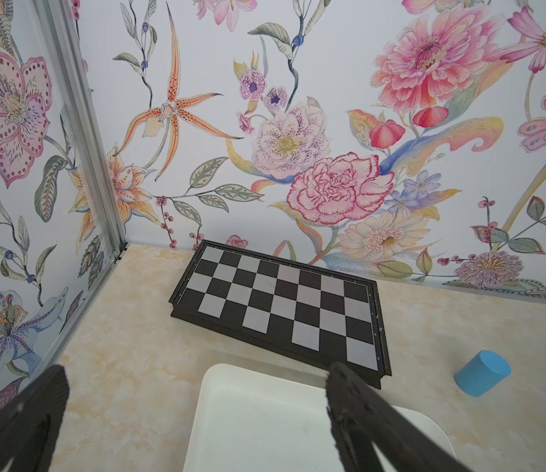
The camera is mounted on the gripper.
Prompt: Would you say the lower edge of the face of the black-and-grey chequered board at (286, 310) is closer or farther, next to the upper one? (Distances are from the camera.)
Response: Closer

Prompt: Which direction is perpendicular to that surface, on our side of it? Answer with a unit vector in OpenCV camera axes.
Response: x=0.14, y=-0.78, z=-0.62

